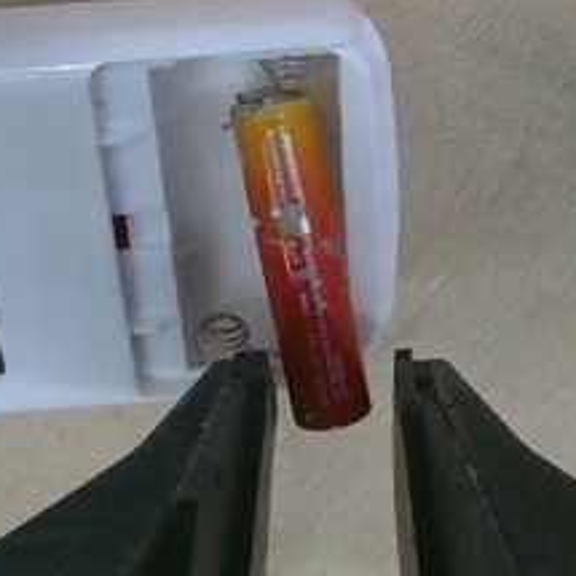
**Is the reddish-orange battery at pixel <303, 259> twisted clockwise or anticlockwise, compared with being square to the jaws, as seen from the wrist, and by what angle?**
11 deg anticlockwise

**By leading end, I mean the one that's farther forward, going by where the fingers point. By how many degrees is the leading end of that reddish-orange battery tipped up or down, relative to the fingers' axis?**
58 deg up

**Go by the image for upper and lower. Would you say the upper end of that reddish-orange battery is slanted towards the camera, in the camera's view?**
yep

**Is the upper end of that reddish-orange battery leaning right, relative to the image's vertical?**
nope

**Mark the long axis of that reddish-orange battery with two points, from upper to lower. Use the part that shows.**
<272, 92> and <334, 428>

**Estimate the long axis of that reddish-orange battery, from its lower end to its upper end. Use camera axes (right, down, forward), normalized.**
[-0.18, -0.92, -0.35]

